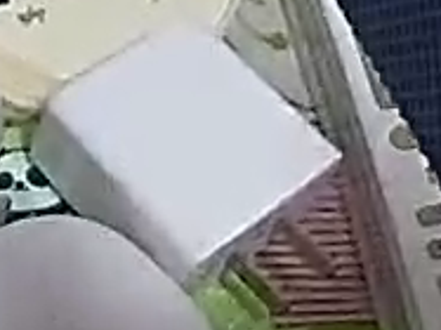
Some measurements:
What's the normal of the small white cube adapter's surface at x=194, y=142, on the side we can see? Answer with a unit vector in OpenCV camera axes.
[0.22, -0.48, -0.85]
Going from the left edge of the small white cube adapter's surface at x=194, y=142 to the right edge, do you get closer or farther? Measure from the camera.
farther
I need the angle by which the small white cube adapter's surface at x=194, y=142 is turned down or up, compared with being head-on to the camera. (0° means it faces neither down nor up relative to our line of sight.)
30 degrees up
